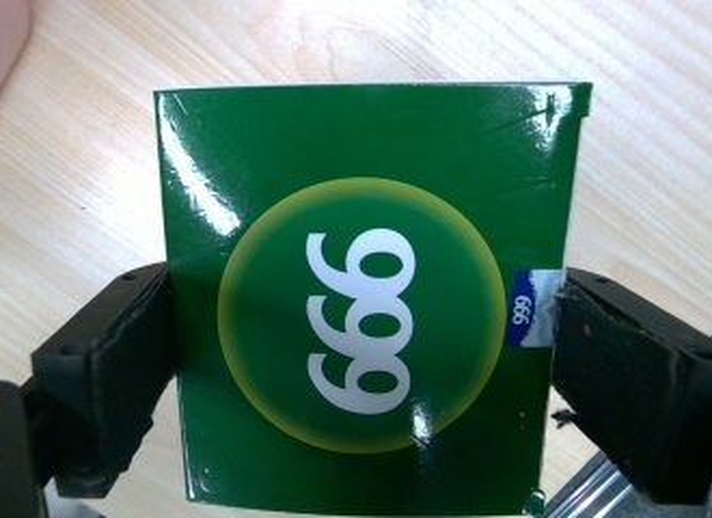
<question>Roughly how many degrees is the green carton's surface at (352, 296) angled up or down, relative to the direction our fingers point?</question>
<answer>6 degrees up</answer>
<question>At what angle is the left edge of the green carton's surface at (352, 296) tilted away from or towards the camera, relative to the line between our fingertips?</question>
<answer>7 degrees away</answer>
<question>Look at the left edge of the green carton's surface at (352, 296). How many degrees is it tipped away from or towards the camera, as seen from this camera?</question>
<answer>2 degrees away</answer>
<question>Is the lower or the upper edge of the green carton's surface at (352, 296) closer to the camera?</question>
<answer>upper</answer>
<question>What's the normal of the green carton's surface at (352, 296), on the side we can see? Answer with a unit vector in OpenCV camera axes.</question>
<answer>(-0.02, 0.21, -0.98)</answer>
